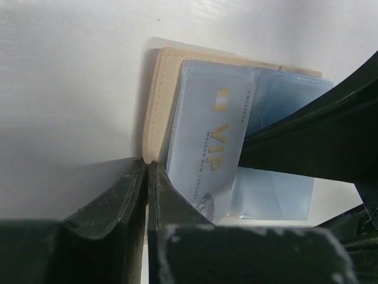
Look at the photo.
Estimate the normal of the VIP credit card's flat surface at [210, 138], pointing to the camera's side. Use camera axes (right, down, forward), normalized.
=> [0.60, 0.30, -0.74]
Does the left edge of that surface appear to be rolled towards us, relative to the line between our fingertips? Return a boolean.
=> True
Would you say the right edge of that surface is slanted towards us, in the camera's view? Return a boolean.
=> False
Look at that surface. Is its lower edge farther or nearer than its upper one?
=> Farther.
